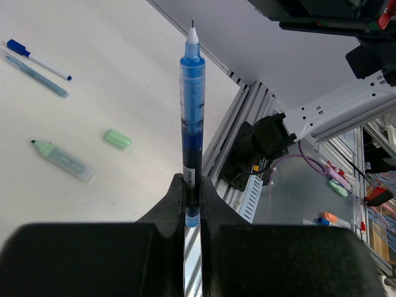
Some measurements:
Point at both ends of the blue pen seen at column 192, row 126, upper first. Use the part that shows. column 192, row 18 and column 193, row 226
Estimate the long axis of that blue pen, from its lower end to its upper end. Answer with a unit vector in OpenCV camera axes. [0.01, -0.74, -0.67]
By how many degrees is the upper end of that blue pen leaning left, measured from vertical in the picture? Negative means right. 0
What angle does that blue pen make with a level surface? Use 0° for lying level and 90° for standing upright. 53°.
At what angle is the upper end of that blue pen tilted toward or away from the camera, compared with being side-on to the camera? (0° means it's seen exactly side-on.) 45° toward the camera.
